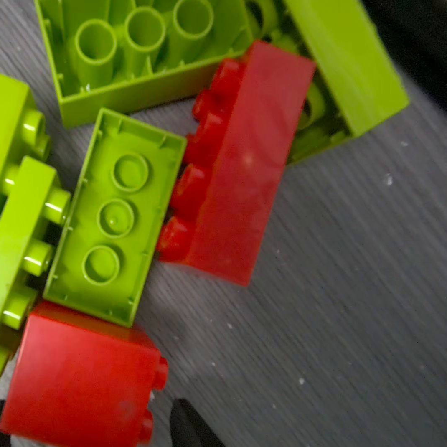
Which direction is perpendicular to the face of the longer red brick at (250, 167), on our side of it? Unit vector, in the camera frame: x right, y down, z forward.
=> x=0.43, y=-0.08, z=-0.90
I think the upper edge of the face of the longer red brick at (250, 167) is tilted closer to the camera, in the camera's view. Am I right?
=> No
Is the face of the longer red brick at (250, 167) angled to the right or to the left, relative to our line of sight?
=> To the right
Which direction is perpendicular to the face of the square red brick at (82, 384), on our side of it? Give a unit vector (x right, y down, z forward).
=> x=0.45, y=-0.10, z=-0.89
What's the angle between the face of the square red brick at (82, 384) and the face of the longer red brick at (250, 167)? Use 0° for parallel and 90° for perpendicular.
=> 2°
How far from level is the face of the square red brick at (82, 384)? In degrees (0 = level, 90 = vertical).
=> 1°
